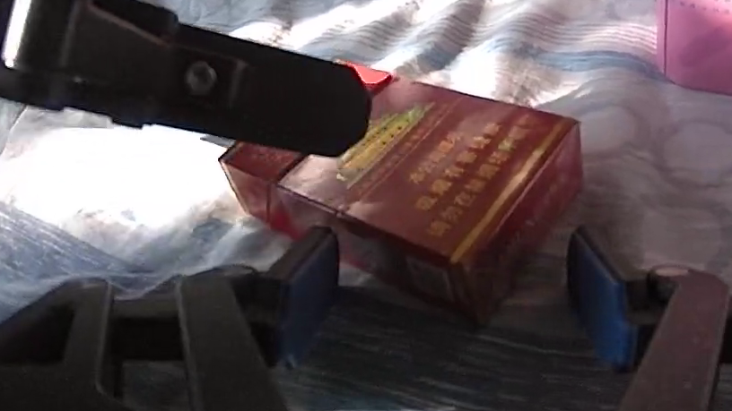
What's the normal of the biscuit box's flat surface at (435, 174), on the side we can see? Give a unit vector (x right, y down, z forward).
(-0.24, -0.67, -0.70)

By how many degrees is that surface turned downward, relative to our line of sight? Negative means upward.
-45

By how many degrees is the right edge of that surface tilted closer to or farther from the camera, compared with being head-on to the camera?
14 degrees closer to the camera

